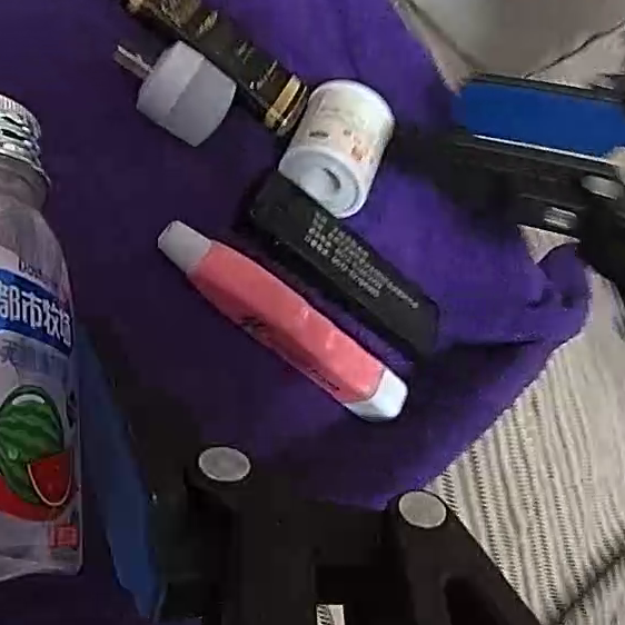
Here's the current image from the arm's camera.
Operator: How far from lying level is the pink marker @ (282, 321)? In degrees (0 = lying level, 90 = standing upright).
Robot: 1°
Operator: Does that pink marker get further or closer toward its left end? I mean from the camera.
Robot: closer
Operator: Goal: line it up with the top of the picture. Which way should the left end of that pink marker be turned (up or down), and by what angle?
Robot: turn it down by 38°
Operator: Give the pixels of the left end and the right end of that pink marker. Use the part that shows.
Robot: (164, 229) and (397, 414)
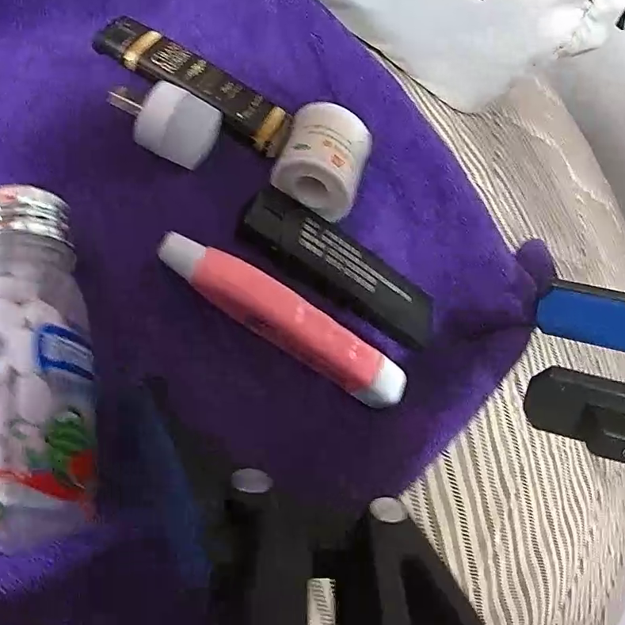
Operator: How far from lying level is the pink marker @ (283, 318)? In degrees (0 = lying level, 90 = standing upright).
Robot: 1°
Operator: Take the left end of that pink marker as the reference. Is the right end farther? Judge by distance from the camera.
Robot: yes
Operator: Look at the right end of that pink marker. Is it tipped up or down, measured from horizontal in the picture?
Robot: down
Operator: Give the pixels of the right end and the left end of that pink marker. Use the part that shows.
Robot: (400, 400) and (162, 241)
